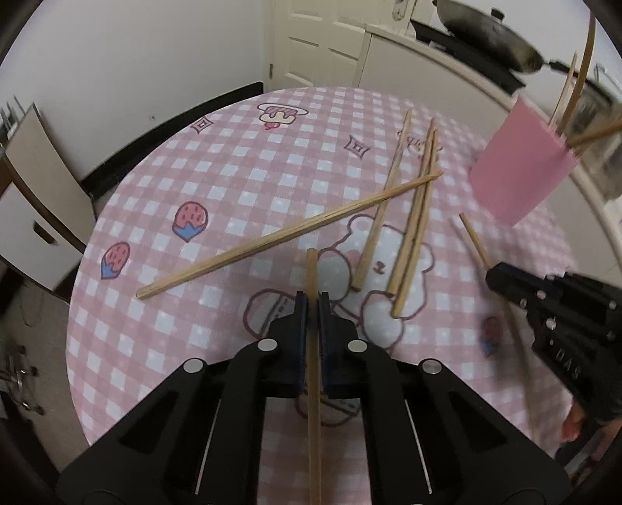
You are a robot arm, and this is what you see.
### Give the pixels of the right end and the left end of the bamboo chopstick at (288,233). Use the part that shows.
(442,174) and (136,296)

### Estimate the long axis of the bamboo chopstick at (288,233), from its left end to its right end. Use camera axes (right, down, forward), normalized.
[0.88, -0.38, 0.29]

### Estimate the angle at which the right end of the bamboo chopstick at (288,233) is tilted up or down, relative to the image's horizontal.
up by 22°

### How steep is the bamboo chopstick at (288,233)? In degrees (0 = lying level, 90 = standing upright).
0°

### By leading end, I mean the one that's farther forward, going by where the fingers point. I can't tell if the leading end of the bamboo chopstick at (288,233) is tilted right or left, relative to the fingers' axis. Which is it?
right

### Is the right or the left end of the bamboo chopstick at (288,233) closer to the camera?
the left end

